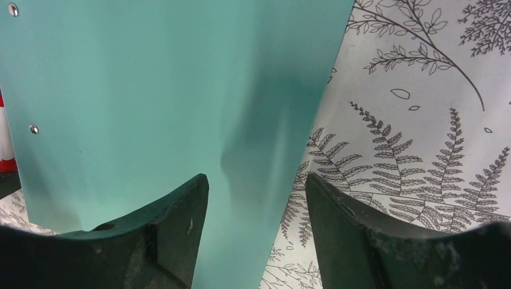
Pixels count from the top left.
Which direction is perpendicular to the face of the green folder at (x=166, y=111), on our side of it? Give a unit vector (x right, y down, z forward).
(-0.31, 0.33, -0.89)
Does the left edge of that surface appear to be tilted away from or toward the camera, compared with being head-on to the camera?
Away.
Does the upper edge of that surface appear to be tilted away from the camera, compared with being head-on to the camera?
Nope.
